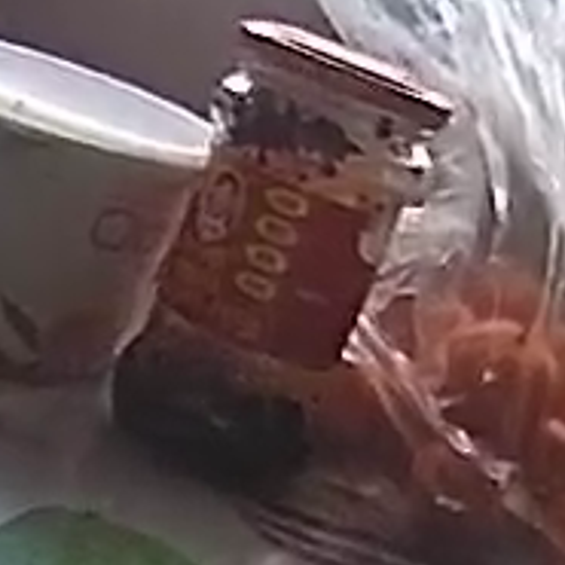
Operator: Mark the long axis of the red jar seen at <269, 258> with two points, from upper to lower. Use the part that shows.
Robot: <341, 44> and <194, 473>
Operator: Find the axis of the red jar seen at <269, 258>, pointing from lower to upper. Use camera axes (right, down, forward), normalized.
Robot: (0.33, -0.92, -0.23)
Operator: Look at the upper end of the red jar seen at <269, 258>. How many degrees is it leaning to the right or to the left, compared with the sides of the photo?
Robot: Right by 19°.
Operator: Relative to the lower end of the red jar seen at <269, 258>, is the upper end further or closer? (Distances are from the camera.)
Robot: Closer.
